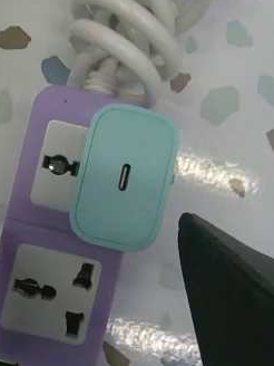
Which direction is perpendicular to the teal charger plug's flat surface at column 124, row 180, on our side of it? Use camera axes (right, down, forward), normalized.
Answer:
x=0.13, y=0.00, z=-0.99
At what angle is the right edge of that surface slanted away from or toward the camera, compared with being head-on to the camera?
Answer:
6 deg away from the camera
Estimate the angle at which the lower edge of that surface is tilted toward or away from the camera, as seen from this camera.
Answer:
0 deg
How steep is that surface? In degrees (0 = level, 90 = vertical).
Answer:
3 deg
